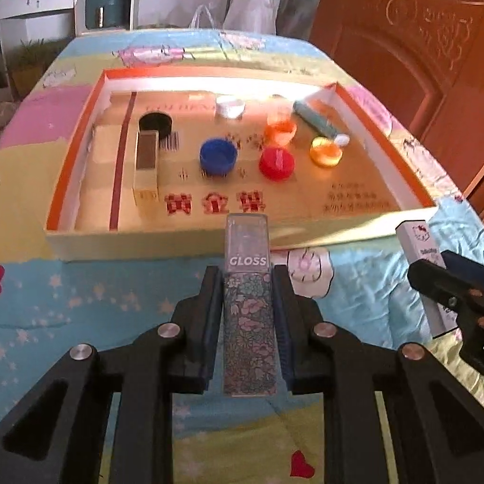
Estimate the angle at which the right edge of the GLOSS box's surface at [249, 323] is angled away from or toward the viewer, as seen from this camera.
Away from the viewer by 4 degrees
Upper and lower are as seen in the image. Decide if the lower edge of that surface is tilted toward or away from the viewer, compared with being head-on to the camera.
Toward the viewer
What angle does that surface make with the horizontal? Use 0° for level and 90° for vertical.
10 degrees
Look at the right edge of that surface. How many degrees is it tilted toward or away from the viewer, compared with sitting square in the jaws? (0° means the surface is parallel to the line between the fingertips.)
Away from the viewer by 3 degrees
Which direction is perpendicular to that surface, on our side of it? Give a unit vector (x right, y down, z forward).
x=0.05, y=-0.46, z=-0.89
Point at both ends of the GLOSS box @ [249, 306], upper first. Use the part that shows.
[247, 213] and [250, 397]
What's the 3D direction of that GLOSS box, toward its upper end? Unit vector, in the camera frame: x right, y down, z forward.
x=0.00, y=-0.88, z=0.47
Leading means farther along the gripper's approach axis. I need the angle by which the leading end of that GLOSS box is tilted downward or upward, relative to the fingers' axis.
Upward by 38 degrees
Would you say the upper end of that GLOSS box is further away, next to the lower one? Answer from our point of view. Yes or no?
Yes
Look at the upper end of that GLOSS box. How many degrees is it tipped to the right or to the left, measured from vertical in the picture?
To the left by 1 degree
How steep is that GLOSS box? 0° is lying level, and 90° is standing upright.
6 degrees
